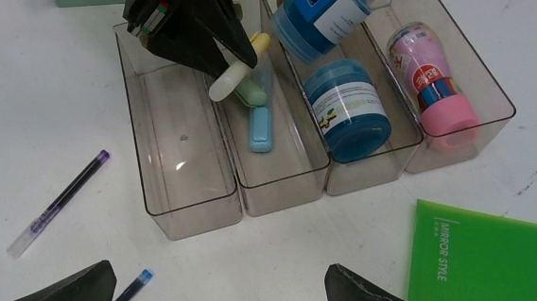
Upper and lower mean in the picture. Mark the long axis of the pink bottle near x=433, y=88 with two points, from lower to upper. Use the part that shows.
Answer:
x=462, y=147 and x=403, y=27
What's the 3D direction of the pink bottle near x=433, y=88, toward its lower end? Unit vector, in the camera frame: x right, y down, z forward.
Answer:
x=0.20, y=0.81, z=-0.55
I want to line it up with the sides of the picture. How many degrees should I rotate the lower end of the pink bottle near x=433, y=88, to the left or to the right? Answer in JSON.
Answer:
{"turn": "left", "degrees": 26}
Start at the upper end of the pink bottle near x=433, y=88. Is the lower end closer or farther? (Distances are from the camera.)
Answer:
Closer.
